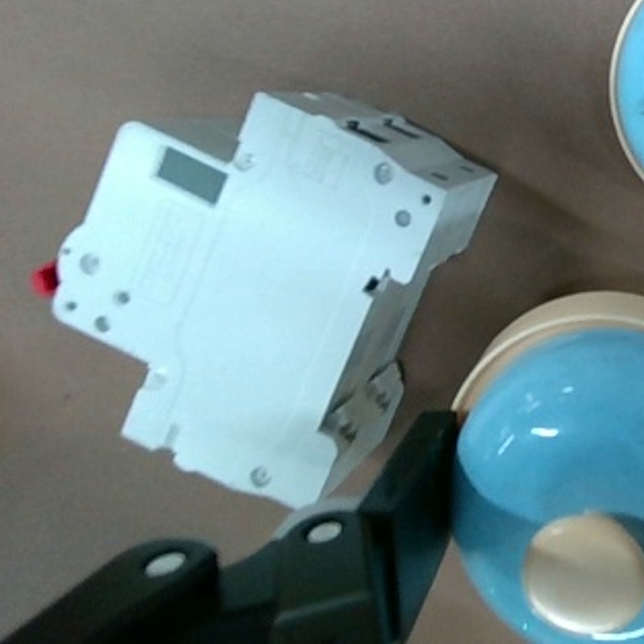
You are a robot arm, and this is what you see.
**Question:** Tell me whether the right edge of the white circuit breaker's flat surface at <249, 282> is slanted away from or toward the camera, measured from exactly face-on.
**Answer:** toward

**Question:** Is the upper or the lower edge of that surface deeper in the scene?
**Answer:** lower

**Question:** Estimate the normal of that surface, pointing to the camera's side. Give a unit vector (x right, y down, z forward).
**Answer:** (-0.44, 0.25, -0.86)

